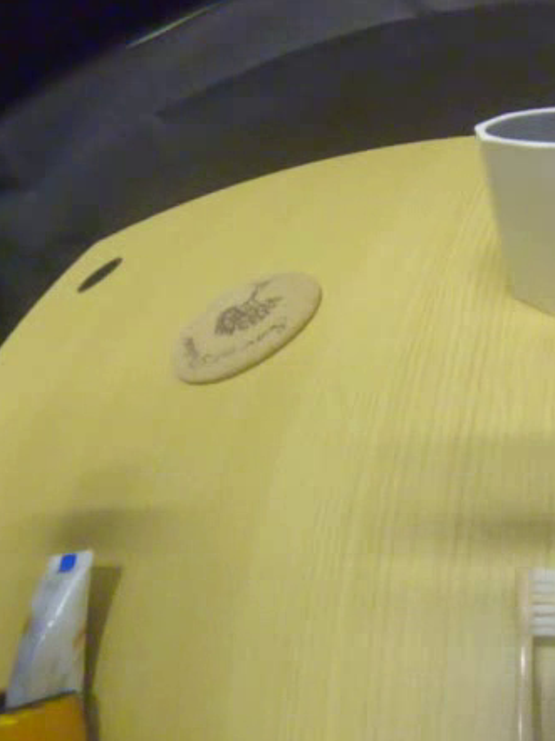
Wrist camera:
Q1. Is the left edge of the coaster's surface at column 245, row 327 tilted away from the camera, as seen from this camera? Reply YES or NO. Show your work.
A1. Normal (right, down, forward): x=-0.47, y=-0.63, z=-0.62
Result: YES

